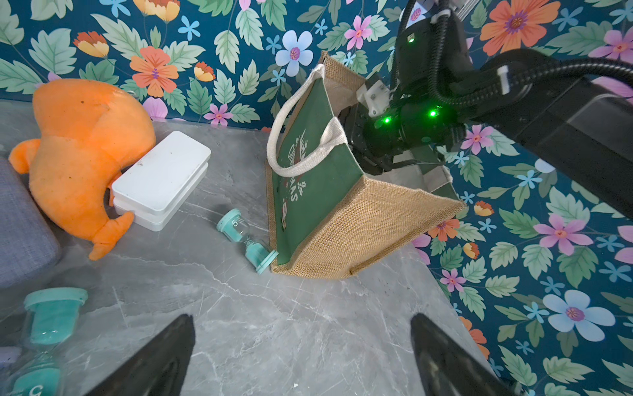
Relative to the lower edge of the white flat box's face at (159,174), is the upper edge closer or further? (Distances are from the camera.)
Further.

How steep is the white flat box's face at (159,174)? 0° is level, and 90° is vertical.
3 degrees.

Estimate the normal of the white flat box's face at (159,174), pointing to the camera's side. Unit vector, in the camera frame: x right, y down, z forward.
(0.53, -0.52, -0.66)

